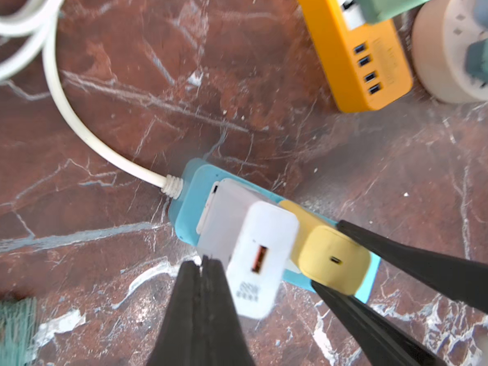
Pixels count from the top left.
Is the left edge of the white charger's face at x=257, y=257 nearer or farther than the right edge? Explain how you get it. Normal (right, down, forward): x=0.34, y=0.24, z=-0.91
Result: Nearer
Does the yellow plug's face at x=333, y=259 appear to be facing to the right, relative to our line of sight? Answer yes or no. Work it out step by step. Normal (right, down, forward): x=0.31, y=0.27, z=-0.91
Result: Yes
